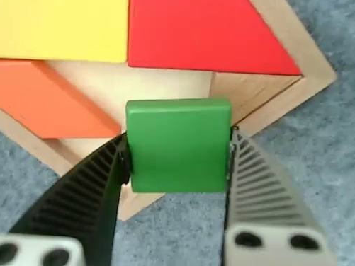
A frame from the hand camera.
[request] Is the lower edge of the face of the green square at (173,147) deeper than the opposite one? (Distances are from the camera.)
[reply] Yes
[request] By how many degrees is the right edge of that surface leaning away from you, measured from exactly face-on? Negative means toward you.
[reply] 0
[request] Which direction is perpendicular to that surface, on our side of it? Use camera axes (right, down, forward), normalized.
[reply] (0.01, 0.49, -0.87)
